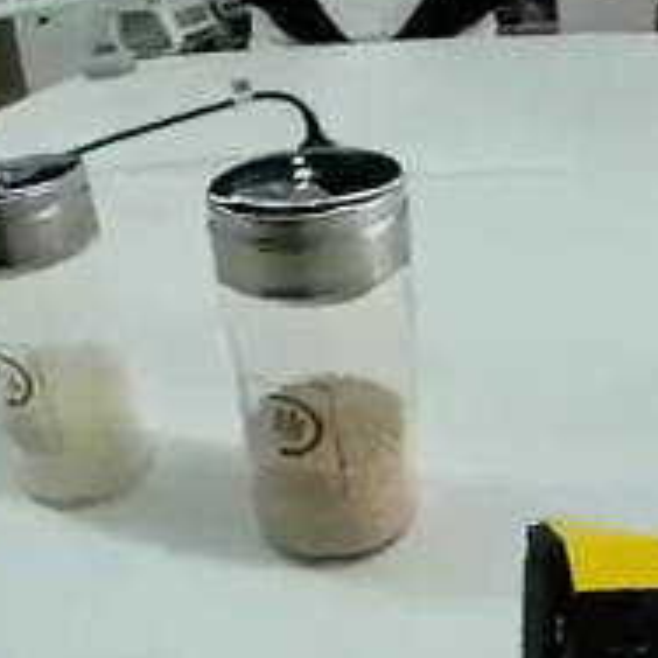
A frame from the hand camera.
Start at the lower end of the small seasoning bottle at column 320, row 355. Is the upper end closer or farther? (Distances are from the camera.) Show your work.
Ends: upper column 300, row 150; lower column 336, row 558
Axis, lower to upper (right, down, forward): [-0.08, -0.87, -0.49]
Result: closer
